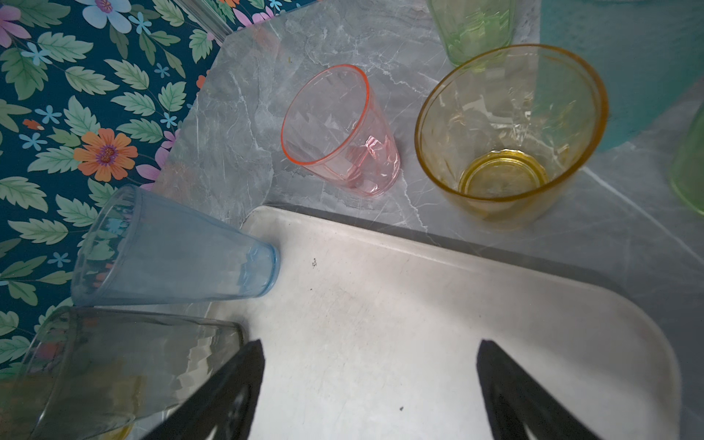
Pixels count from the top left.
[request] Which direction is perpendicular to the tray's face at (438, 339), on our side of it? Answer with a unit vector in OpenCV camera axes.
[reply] (-0.52, -0.30, -0.80)
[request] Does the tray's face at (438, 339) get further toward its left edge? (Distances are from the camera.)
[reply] yes
